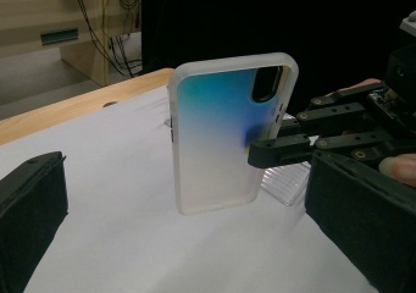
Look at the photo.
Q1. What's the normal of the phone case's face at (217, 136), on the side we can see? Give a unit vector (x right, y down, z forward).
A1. x=0.31, y=0.66, z=-0.69

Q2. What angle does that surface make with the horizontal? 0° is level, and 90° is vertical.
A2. 89 deg.

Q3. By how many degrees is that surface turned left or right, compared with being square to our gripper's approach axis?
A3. Right by 11 deg.

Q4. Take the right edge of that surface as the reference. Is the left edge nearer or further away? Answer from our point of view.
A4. Nearer.

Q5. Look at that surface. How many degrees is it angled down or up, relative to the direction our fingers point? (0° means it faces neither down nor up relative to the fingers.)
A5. Down by 24 deg.

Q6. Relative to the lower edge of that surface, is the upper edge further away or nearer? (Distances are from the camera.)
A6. Nearer.

